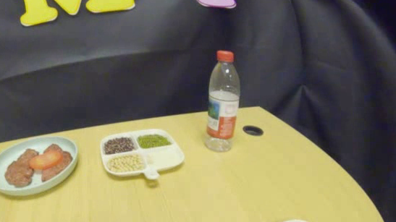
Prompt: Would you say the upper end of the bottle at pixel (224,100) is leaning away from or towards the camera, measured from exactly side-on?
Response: towards the camera

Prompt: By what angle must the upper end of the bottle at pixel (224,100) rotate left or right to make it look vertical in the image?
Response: turn it left by 5°

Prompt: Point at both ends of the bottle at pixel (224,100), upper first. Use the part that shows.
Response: (225,50) and (216,151)

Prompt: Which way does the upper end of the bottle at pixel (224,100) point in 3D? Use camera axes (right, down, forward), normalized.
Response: x=0.09, y=-0.95, z=-0.29

